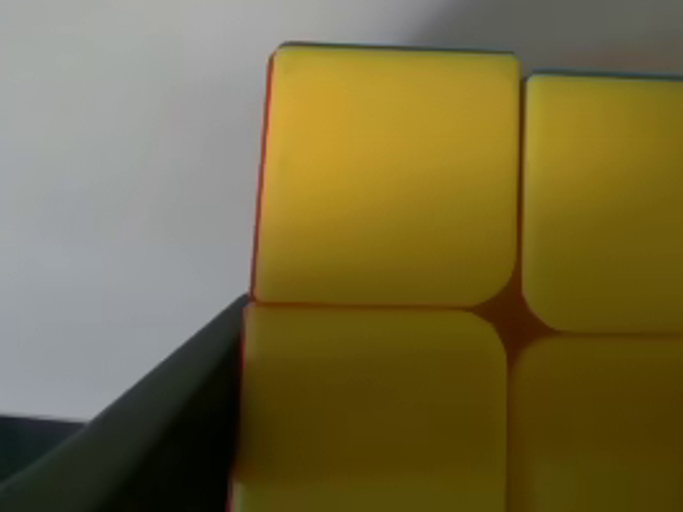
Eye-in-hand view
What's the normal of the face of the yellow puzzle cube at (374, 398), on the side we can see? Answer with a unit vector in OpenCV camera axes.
[-0.10, 0.08, -0.99]
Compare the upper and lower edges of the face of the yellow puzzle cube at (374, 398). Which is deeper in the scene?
lower
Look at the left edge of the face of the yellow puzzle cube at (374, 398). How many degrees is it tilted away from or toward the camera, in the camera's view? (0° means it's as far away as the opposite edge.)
away by 4°
